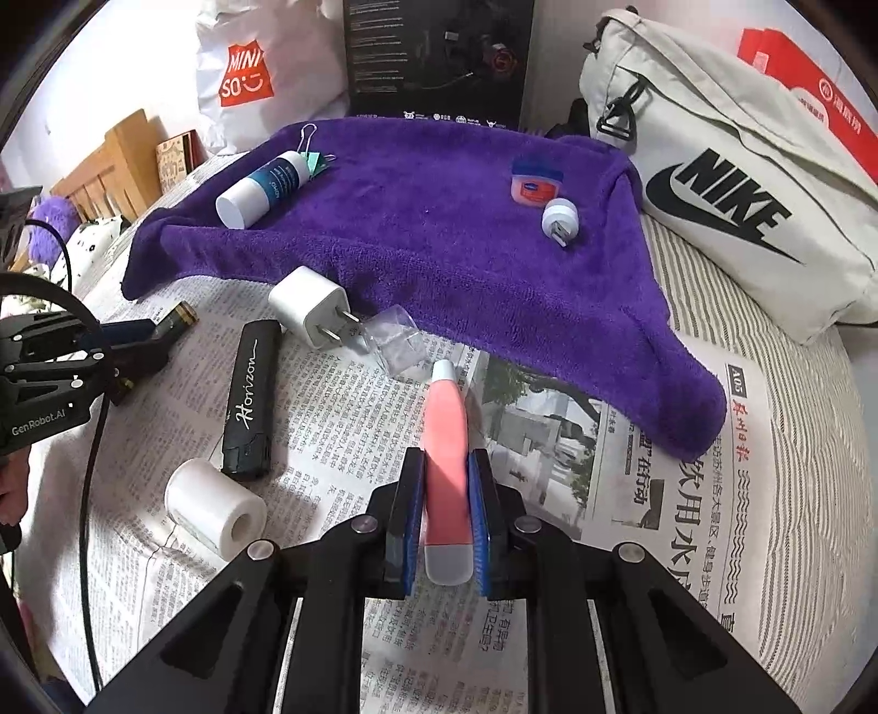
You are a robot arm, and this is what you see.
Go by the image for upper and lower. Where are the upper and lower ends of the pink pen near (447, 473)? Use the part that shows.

(444, 360) and (450, 585)

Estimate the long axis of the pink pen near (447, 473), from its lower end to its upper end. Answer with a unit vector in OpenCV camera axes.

(-0.01, -0.79, 0.62)

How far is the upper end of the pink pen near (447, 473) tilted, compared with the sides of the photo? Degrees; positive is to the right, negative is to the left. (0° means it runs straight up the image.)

-2

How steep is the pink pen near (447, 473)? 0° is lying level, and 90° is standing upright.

5°

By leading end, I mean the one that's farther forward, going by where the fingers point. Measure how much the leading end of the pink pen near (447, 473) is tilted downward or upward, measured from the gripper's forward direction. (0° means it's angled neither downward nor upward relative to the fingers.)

up by 40°

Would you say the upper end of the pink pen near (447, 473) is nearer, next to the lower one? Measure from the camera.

no

